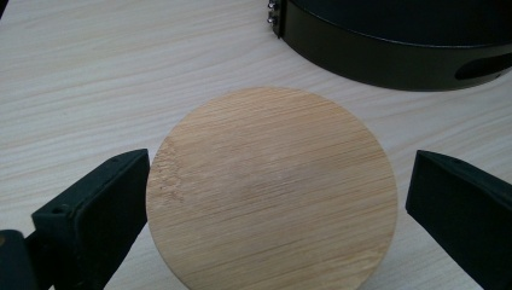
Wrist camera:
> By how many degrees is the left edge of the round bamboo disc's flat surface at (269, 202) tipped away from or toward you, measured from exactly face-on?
0°
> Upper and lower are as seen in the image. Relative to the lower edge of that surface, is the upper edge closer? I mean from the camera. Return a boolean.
false
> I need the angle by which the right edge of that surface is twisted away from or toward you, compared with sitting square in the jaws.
2° toward
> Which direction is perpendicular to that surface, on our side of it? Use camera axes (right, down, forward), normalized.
(-0.04, -0.58, -0.81)
